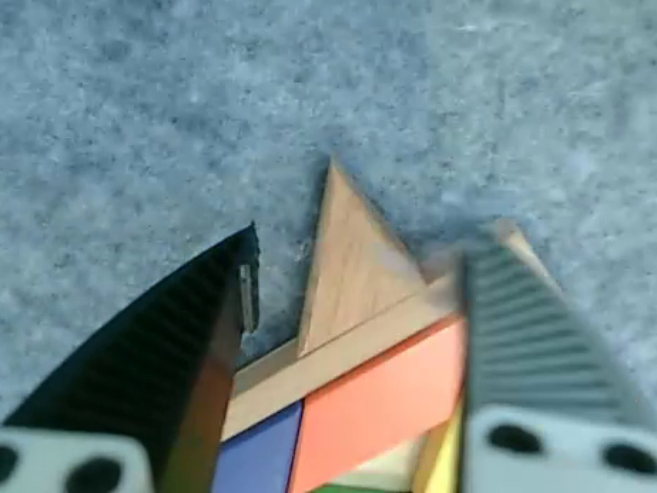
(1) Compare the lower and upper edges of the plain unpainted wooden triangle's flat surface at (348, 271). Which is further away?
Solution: The lower edge
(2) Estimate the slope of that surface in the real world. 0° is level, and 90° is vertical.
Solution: 4 degrees
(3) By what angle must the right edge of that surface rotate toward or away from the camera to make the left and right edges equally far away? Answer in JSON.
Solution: {"turn": "toward", "degrees": 4}
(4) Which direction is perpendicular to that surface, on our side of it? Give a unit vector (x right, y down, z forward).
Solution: (0.04, 0.48, -0.88)
